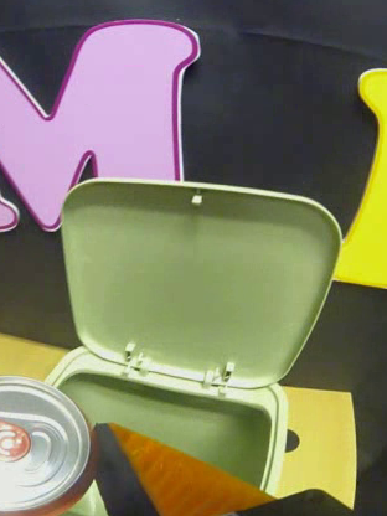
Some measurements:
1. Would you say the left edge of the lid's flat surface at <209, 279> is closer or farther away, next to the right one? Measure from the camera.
farther away
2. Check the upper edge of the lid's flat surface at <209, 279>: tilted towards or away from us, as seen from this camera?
towards us
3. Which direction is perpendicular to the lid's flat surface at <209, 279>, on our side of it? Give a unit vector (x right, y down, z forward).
x=-0.20, y=0.52, z=-0.83
